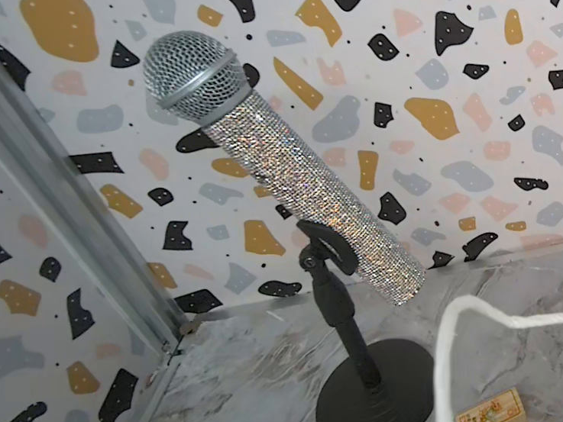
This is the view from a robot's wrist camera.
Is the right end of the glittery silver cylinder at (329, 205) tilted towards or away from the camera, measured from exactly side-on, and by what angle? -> Away from the camera by 18°.
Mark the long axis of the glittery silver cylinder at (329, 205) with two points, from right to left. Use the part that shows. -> (418, 289) and (226, 109)
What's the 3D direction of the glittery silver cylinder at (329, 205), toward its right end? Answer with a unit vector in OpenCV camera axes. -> x=0.70, y=0.67, z=0.25
